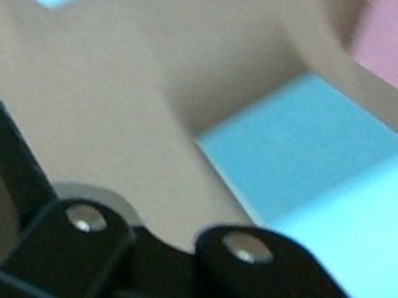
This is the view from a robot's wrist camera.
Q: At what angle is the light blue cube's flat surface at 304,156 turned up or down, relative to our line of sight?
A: Up by 43 degrees.
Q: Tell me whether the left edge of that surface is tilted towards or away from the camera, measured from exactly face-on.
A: Away.
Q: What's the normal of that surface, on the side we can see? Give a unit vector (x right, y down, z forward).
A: [-0.40, -0.64, -0.66]
